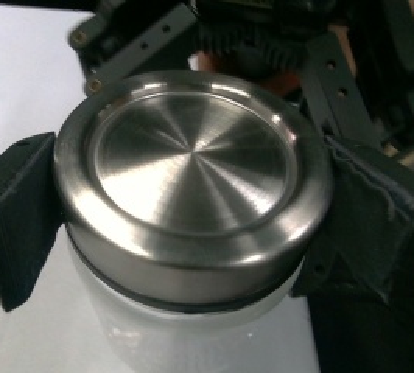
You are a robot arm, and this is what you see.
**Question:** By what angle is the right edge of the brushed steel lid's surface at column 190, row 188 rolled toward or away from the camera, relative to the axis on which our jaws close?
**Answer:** 1 degree away

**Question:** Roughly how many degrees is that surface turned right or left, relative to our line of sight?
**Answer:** 5 degrees right

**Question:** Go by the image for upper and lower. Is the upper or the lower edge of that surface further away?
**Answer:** Upper

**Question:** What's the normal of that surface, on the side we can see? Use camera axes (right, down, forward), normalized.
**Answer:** [0.11, -0.56, -0.82]

